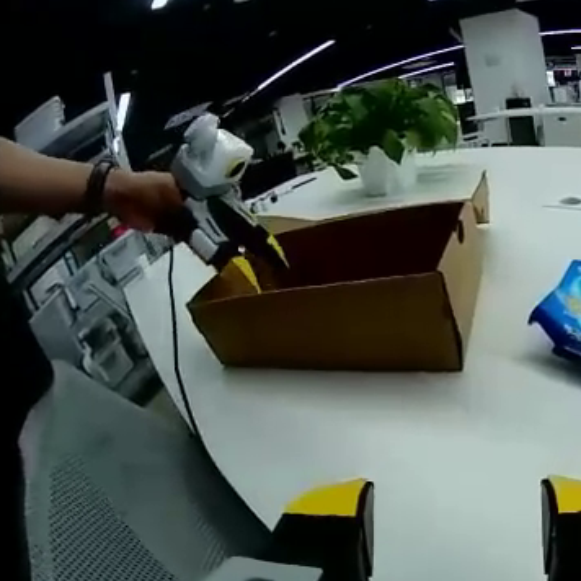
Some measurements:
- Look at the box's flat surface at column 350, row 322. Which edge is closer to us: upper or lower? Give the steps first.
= Normal (right, down, forward): (-0.50, 0.54, -0.67)
Result: the upper edge
